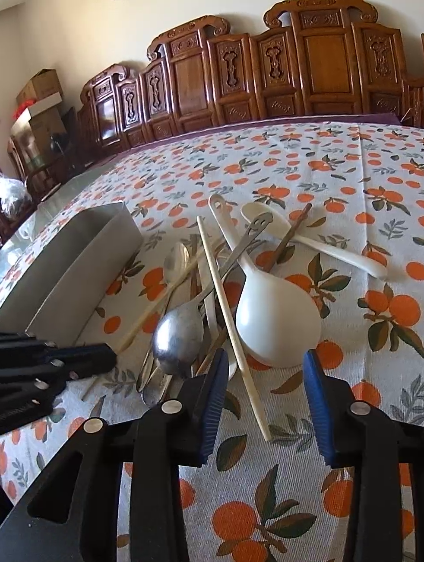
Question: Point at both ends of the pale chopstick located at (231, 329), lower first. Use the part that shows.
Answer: (270, 441) and (199, 216)

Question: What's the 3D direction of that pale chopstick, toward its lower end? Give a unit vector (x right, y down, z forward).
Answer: x=0.21, y=0.74, z=-0.64

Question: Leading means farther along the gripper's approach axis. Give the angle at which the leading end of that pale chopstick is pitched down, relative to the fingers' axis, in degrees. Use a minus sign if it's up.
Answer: -39

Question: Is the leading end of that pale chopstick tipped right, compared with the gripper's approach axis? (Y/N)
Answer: N

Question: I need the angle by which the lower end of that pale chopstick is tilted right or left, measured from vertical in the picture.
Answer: 17 degrees right.

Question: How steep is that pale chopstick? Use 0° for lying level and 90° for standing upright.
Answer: 8 degrees.

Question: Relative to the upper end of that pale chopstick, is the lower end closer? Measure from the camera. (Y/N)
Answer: Y

